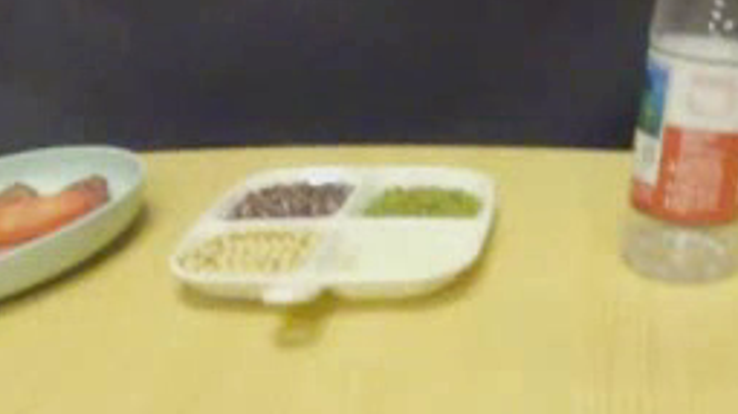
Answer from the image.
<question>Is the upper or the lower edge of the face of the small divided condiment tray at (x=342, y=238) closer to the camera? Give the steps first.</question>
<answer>Normal (right, down, forward): x=-0.07, y=-0.92, z=-0.38
Result: The lower edge</answer>
